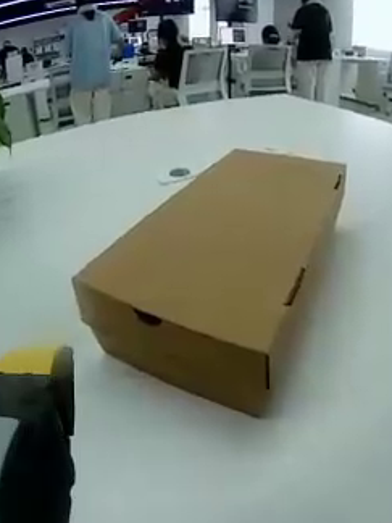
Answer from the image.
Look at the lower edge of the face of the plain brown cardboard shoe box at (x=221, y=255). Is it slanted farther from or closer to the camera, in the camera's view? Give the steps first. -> Normal (right, down, forward): (-0.10, -0.79, -0.61)
Result: Closer to the camera
